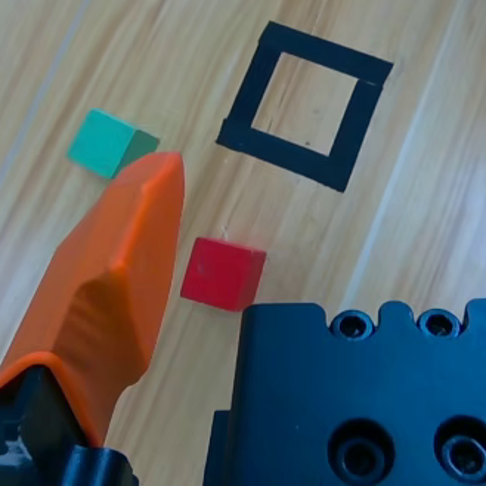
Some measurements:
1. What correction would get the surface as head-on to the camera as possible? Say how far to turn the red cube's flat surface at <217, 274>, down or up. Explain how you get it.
Normal (right, down, forward): x=-0.26, y=-0.05, z=-0.96
Result: 0 degrees
